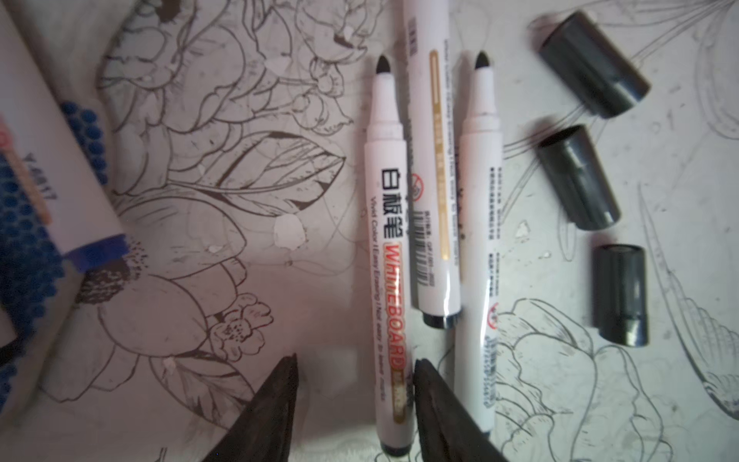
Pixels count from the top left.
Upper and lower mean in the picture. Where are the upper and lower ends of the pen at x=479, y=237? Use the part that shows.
x=481, y=52 and x=476, y=429

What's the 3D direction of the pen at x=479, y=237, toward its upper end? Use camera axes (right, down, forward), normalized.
x=-0.02, y=-0.99, z=-0.11

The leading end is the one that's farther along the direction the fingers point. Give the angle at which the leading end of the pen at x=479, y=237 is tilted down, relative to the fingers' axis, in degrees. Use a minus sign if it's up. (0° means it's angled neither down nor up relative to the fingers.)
-69

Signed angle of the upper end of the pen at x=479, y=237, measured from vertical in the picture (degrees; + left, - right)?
-1

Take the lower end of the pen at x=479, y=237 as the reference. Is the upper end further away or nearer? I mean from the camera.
nearer

